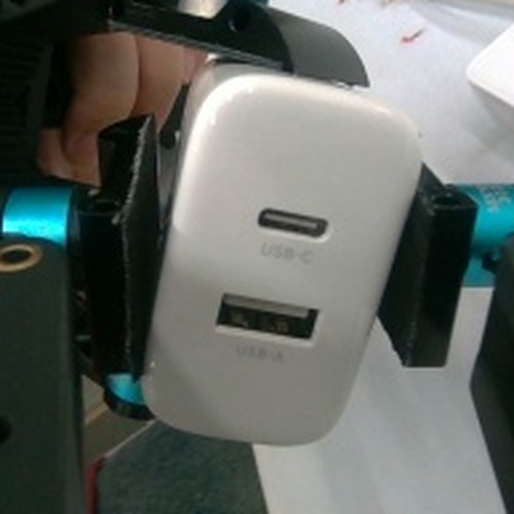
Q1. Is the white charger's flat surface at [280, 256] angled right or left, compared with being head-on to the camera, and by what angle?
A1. Right by 9°.

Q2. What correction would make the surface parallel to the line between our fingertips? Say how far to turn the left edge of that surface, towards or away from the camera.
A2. Turn it away from the camera by 2°.

